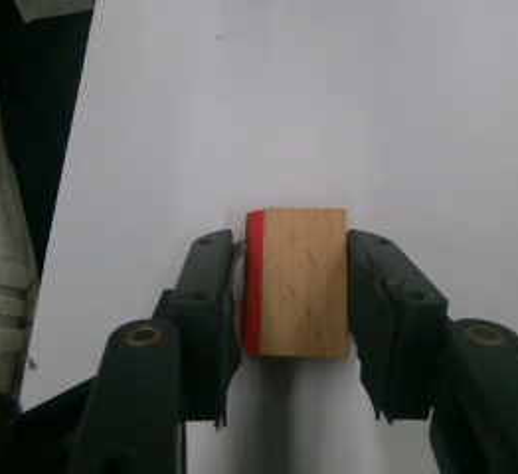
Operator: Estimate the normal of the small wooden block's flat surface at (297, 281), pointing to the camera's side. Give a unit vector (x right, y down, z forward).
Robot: x=-0.01, y=-0.22, z=-0.97
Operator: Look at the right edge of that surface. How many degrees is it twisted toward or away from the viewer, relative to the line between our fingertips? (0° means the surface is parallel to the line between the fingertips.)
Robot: toward the viewer by 2°
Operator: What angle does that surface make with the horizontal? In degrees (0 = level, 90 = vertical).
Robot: 3°
